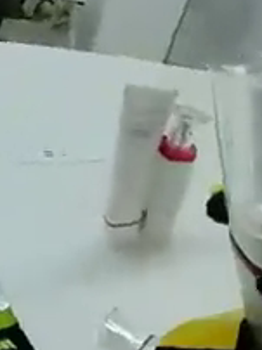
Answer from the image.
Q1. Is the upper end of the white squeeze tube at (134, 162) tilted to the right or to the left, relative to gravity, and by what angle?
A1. 3° left

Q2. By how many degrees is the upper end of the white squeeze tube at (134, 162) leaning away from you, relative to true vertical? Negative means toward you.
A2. 3

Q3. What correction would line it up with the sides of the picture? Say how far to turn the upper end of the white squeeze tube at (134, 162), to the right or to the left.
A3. turn it 10° left

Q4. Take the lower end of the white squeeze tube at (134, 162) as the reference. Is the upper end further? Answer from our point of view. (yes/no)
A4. no

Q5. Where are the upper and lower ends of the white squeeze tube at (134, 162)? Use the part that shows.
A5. (150, 84) and (122, 241)

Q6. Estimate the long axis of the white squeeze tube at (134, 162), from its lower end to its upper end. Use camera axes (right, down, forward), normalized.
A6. x=0.16, y=-0.87, z=-0.47

